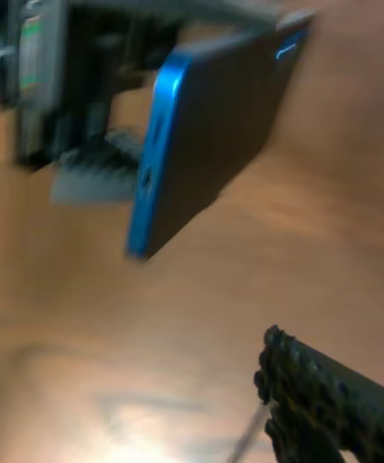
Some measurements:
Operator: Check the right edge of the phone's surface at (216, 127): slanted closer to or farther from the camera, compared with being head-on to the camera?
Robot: farther from the camera
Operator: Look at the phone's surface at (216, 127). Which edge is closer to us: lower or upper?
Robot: the upper edge
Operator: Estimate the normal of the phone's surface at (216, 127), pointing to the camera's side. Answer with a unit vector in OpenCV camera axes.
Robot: (0.87, 0.43, -0.23)
